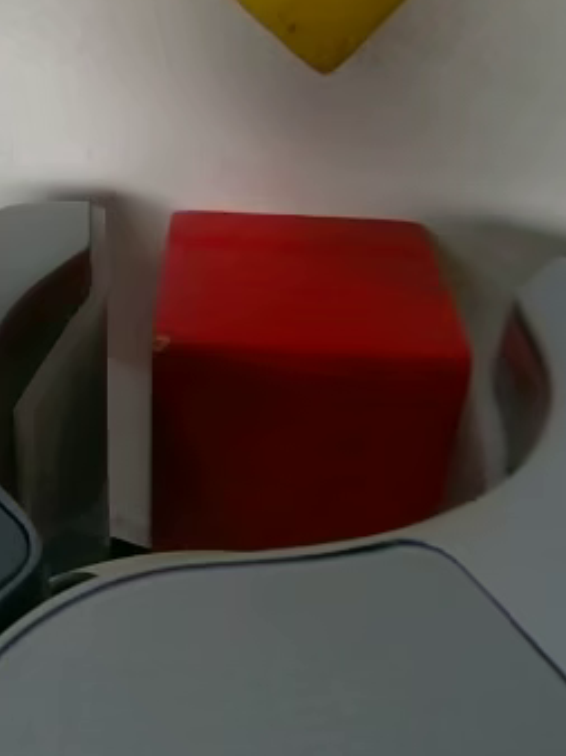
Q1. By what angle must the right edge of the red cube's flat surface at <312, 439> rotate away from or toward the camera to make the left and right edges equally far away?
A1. turn it toward the camera by 2°

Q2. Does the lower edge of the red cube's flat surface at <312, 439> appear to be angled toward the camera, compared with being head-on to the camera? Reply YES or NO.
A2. NO

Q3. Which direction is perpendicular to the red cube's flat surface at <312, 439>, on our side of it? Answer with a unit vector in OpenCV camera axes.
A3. (0.01, 0.51, -0.86)

